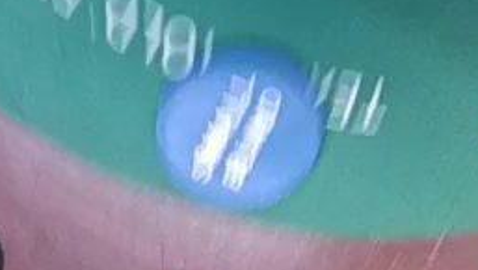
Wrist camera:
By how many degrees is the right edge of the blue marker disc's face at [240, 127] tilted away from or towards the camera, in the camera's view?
0°
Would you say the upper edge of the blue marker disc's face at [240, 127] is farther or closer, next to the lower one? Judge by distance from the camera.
closer
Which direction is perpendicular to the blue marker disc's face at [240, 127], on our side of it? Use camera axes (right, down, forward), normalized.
[-0.01, 0.46, -0.89]
